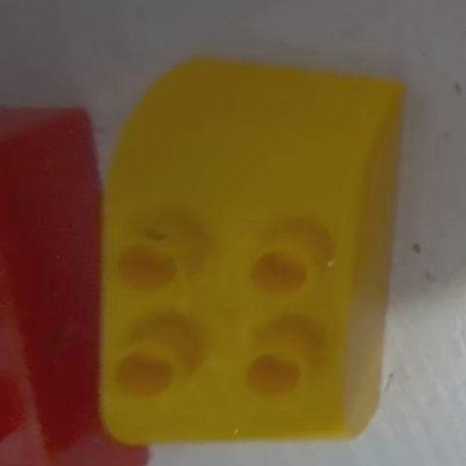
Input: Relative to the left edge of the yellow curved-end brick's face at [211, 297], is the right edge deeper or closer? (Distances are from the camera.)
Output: Closer
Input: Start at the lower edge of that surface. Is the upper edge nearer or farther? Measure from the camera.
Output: Nearer
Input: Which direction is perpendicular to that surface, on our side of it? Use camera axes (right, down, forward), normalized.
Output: x=-0.39, y=0.28, z=-0.88
